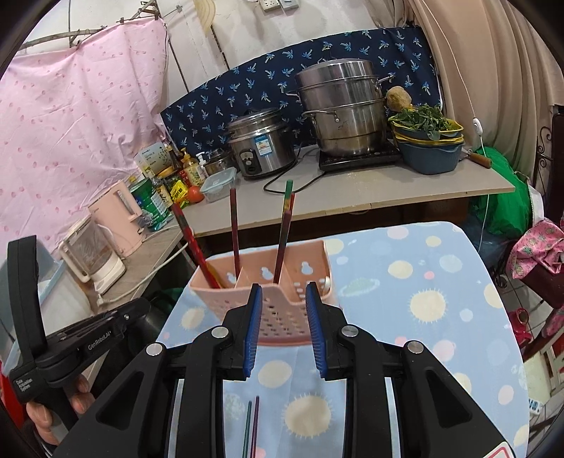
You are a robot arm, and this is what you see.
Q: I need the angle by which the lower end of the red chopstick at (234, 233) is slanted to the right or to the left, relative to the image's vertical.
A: to the right by 4°
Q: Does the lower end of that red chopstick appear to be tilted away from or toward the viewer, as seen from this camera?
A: away from the viewer
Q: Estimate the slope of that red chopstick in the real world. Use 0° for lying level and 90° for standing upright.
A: 65°
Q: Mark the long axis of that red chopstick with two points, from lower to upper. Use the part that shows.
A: (238, 278) and (232, 188)
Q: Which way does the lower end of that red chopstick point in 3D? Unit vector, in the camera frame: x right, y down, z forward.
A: x=0.01, y=0.97, z=0.25
